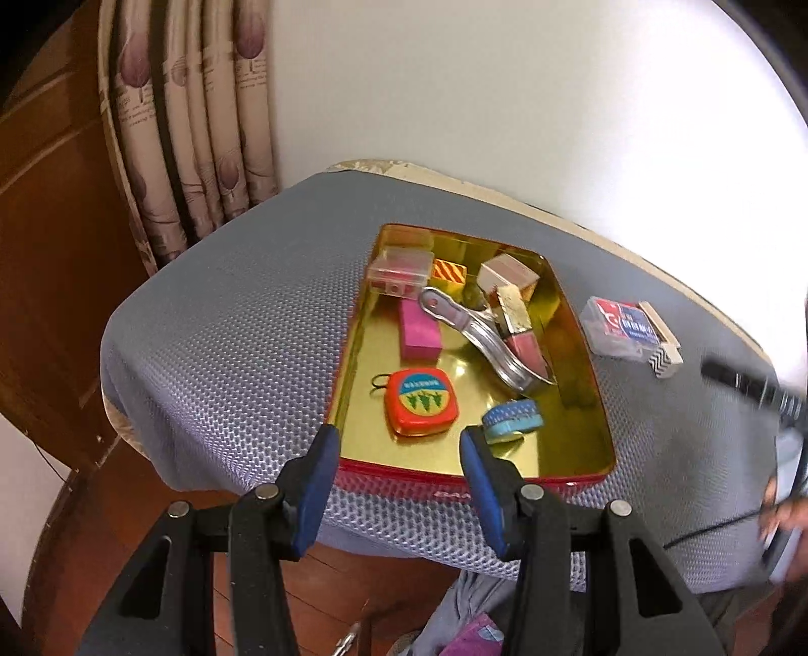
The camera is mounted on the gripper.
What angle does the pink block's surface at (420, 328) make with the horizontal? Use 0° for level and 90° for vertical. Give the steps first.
Normal (right, down, forward): x=0.15, y=-0.52, z=-0.84
Up: x=0.09, y=-0.68, z=-0.73
Result: 12°
